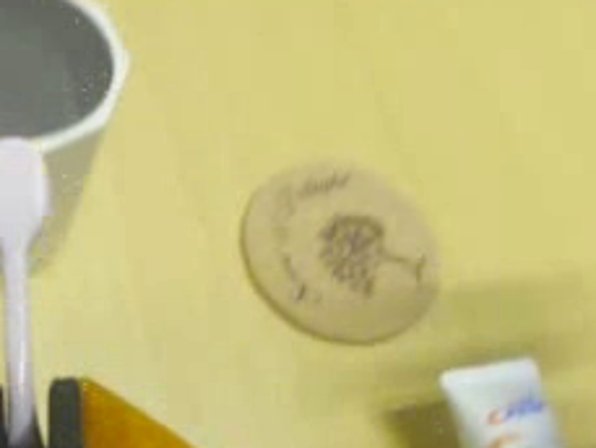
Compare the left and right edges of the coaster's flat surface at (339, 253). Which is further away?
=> right
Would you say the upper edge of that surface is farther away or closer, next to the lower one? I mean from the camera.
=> farther away
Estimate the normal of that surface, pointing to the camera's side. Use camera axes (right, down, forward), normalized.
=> (0.38, -0.48, -0.79)
